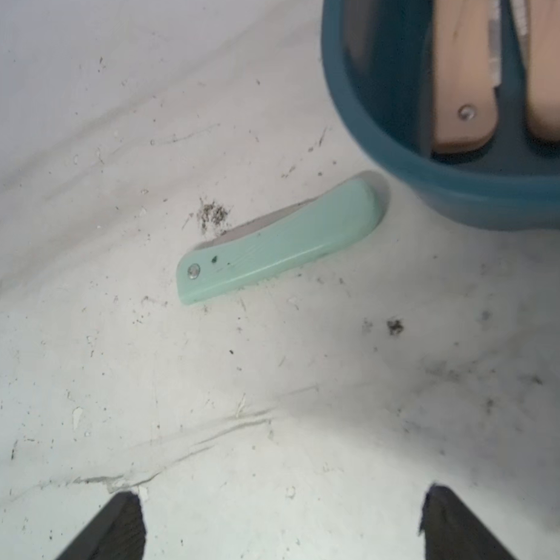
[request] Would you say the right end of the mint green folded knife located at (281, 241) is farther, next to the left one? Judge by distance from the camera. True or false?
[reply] false
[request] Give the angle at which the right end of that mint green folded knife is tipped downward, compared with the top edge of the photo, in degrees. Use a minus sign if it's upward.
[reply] -22
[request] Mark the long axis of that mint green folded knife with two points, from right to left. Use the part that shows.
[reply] (391, 195) and (173, 285)
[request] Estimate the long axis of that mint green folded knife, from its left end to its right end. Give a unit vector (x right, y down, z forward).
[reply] x=0.89, y=-0.31, z=-0.33
